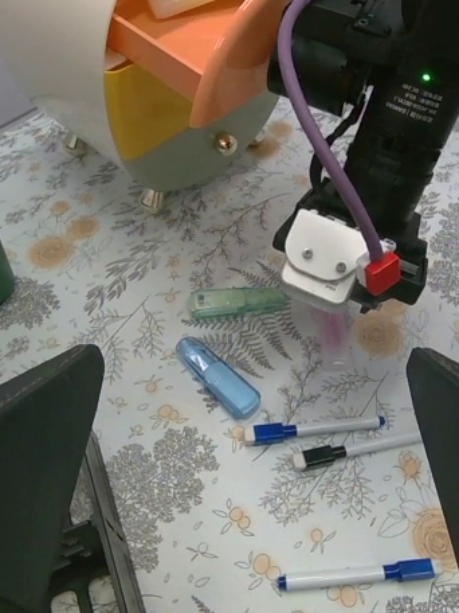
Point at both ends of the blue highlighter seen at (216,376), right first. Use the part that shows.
(253,412) and (180,340)

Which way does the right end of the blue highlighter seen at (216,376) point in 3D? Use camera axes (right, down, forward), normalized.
(0.67, 0.60, -0.44)

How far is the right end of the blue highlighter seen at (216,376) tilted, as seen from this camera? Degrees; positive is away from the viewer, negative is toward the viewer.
-22

